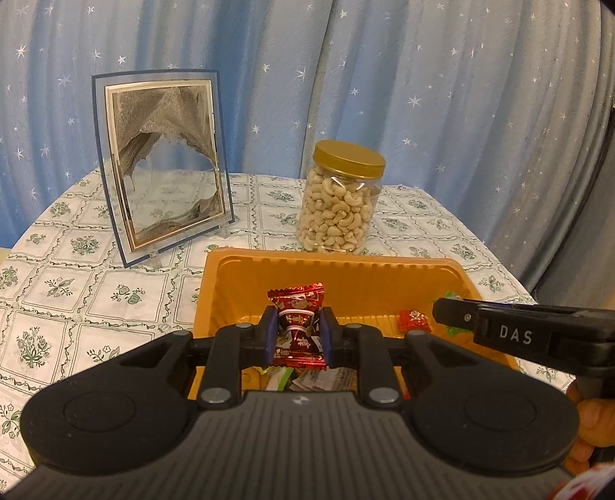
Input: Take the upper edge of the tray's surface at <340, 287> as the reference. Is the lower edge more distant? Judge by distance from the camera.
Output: Yes
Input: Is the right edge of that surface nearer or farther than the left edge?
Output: Farther
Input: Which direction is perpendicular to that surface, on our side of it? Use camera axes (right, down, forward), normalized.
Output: (0.15, 0.44, -0.89)
